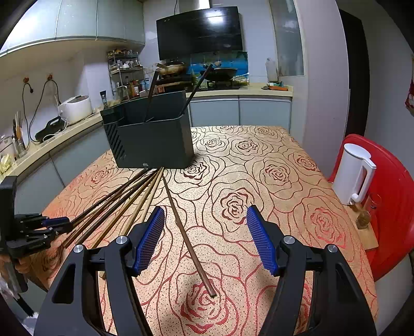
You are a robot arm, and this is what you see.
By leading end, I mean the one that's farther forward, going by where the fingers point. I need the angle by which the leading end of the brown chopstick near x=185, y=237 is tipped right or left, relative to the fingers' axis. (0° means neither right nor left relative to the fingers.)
23 degrees left

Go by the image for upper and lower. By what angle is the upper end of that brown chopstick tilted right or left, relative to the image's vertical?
23 degrees left

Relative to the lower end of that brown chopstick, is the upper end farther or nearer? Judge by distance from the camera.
farther

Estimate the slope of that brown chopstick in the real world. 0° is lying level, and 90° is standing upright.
1 degree

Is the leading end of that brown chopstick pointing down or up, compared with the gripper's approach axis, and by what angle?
14 degrees up

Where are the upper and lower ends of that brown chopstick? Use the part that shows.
x=162, y=175 and x=213, y=297

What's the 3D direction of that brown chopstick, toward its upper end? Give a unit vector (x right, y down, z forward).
(-0.39, -0.44, 0.81)

